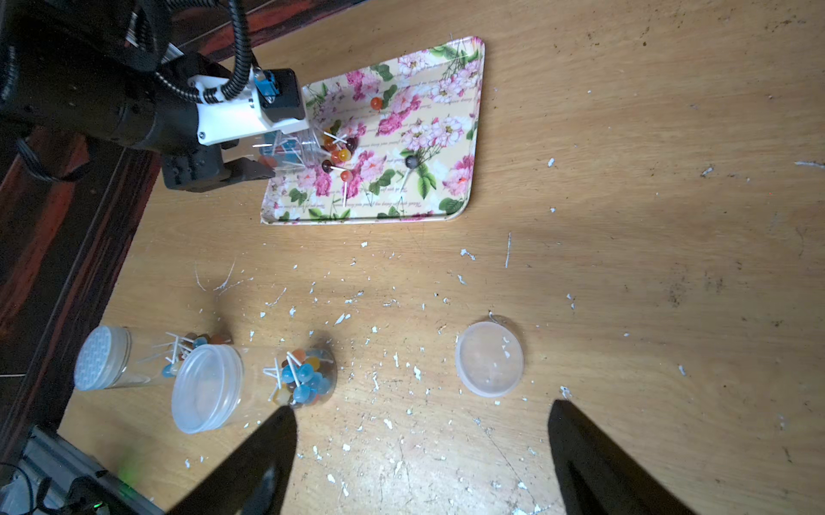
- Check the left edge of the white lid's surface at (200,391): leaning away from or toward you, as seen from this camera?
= Away
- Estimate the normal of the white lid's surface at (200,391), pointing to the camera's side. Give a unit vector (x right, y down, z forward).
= [-0.27, -0.33, -0.90]
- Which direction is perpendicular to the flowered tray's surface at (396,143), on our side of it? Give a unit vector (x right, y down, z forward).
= [-0.42, -0.27, -0.87]
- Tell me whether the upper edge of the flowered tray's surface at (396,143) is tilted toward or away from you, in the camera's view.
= Away
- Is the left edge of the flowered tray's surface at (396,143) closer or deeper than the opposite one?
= Deeper
